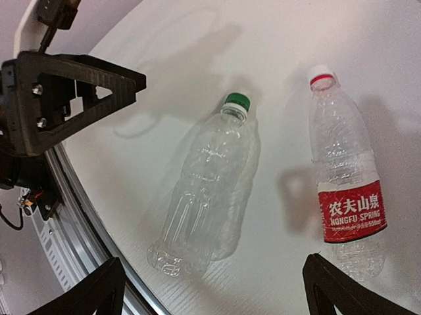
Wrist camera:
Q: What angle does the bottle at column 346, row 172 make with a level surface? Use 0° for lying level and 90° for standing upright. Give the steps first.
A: Ends: lower column 358, row 281; upper column 315, row 66
Axis, upper to lower (right, down, forward): [0.02, 0.93, -0.37]
Up: [-0.29, -0.25, -0.92]
Result: 6 degrees
